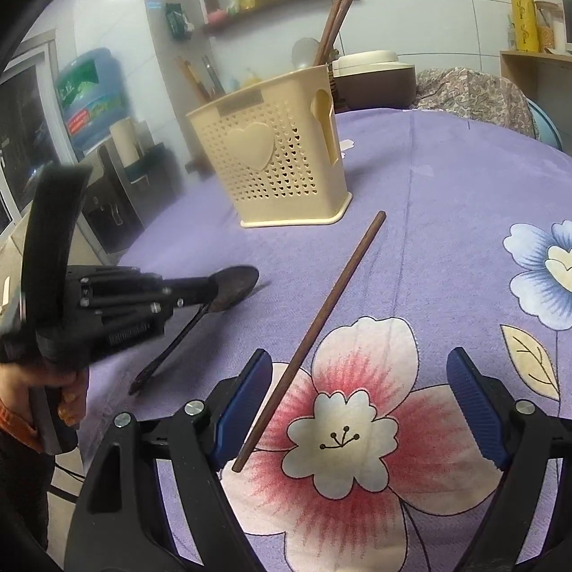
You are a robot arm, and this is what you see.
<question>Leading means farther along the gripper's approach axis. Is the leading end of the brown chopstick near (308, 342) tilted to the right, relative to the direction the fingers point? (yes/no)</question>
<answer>Yes.</answer>
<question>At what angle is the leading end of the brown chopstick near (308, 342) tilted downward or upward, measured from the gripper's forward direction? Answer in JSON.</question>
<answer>{"direction": "up", "degrees": 35}</answer>
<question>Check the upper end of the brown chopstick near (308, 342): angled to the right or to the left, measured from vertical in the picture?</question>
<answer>Right.</answer>
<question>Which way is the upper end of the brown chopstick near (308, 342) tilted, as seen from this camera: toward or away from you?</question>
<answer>Away.</answer>
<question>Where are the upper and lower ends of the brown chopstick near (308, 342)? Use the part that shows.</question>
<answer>(383, 211) and (236, 471)</answer>
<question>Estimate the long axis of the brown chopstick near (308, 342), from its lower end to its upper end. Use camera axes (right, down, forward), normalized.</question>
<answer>(0.52, -0.72, 0.46)</answer>
